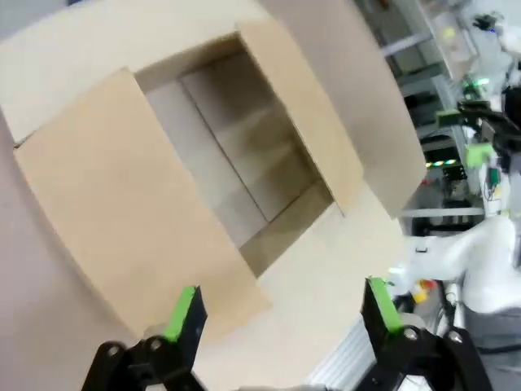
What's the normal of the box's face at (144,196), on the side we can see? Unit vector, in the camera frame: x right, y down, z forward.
[0.42, 0.00, -0.91]
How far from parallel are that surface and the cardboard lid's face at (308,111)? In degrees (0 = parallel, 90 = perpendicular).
28°
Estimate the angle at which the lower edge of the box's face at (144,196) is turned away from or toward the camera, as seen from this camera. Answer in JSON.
{"direction": "none", "degrees": 0}
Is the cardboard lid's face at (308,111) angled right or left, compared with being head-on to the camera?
Right
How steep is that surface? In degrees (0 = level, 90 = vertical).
20°
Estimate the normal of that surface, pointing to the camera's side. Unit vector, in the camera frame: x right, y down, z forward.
[0.73, -0.26, -0.64]
